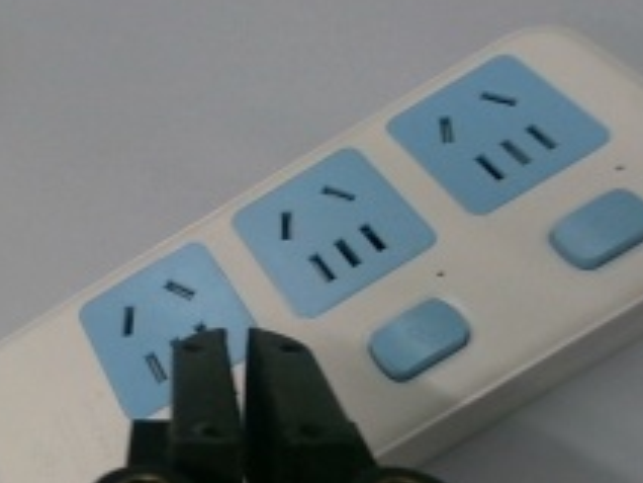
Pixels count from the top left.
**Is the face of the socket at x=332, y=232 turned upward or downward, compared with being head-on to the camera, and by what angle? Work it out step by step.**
Normal (right, down, forward): (-0.10, -0.53, -0.84)
Result: 33 degrees upward

